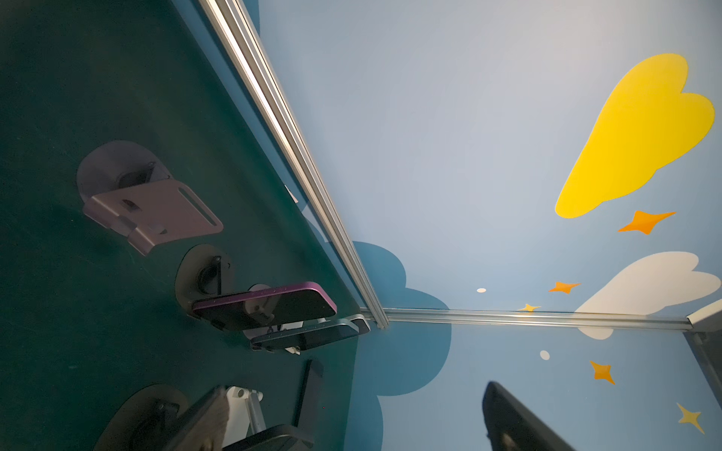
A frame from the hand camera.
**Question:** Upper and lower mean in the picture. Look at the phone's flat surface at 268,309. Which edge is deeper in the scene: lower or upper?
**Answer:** lower

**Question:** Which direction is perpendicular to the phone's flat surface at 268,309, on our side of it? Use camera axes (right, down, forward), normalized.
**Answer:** [0.04, 0.75, -0.66]

